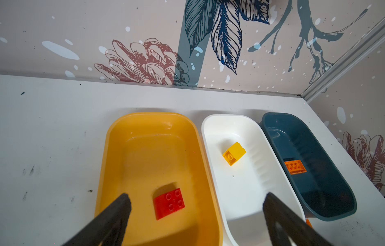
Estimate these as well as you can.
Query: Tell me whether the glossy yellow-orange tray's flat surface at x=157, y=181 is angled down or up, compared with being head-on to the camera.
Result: Up.
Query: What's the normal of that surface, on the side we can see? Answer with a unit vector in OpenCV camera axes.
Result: [0.25, -0.56, -0.79]
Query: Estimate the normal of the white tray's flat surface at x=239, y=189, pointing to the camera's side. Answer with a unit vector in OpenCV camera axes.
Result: [0.26, -0.57, -0.78]
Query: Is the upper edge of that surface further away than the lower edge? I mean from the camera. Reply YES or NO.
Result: YES
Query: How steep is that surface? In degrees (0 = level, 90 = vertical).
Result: 1 degree.
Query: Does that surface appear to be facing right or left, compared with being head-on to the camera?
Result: Right.
